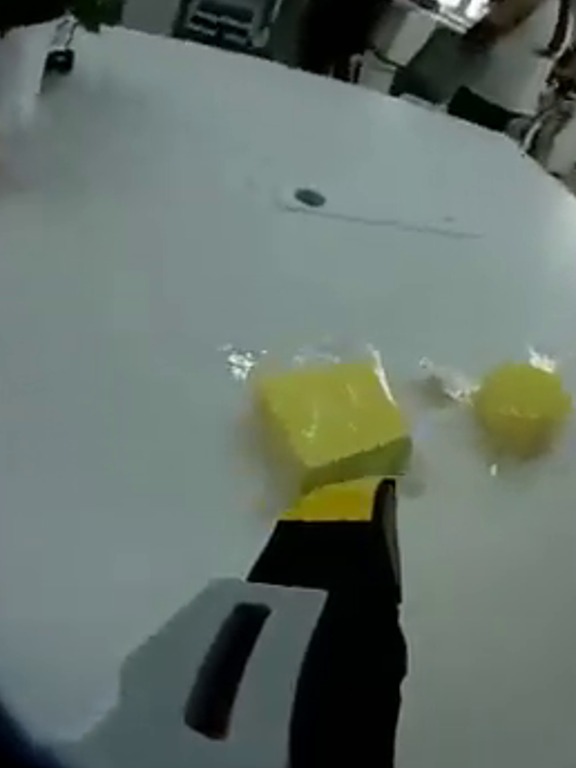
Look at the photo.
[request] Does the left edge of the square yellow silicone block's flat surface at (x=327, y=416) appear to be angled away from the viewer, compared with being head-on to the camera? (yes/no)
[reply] no
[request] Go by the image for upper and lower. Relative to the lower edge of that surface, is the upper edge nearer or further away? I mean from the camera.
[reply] further away
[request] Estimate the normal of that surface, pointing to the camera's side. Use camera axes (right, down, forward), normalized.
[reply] (0.17, -0.64, -0.75)
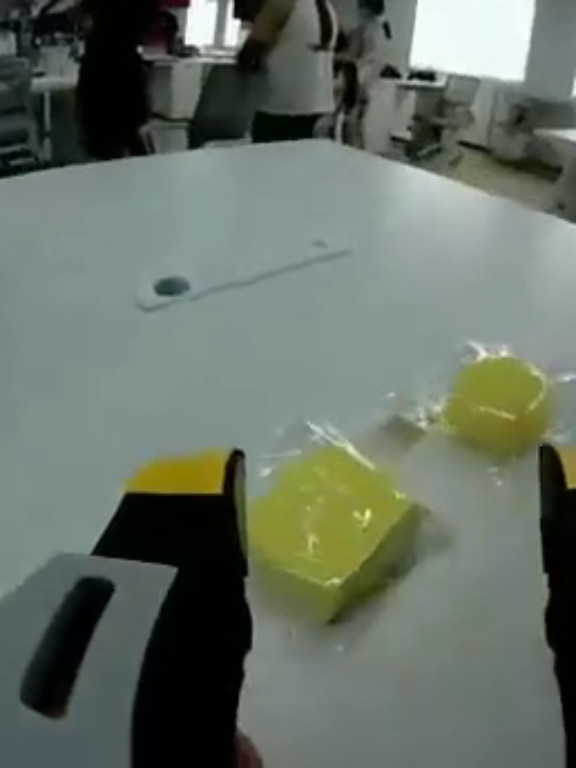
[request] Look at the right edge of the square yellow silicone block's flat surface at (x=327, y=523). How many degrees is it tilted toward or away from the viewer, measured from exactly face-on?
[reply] 3 deg away
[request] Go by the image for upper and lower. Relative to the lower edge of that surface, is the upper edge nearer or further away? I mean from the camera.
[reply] further away
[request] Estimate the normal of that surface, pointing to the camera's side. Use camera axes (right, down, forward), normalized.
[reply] (0.01, -0.76, -0.65)
